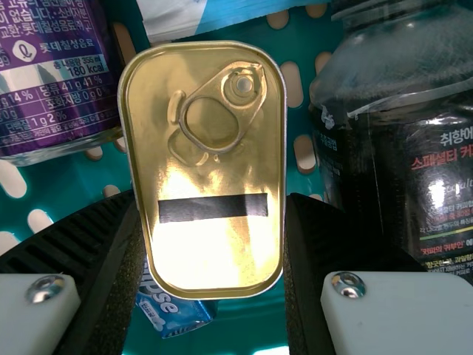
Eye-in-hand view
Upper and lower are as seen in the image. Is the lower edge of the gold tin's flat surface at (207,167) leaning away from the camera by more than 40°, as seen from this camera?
Nope.

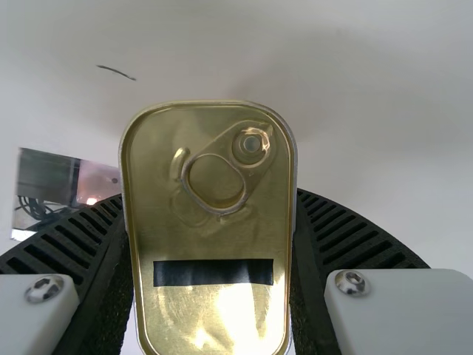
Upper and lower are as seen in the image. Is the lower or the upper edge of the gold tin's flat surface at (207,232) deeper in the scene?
The lower edge.

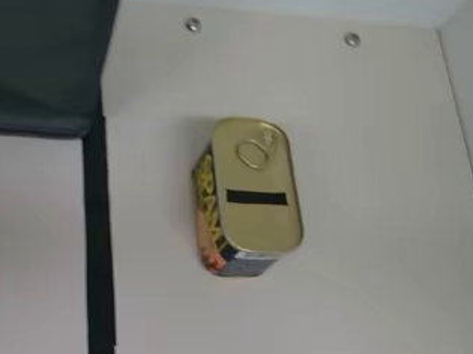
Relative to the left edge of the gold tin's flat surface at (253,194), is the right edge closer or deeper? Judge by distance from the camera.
Deeper.

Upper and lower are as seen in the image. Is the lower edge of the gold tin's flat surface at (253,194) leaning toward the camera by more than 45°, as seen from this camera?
Nope.

